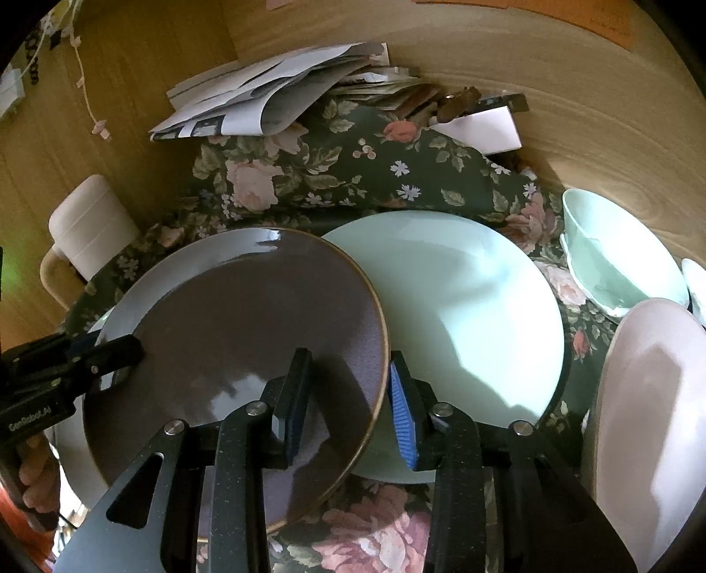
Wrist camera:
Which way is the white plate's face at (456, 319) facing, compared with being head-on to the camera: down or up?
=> up
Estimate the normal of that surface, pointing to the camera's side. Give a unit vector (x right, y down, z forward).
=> (-0.19, -0.63, -0.76)
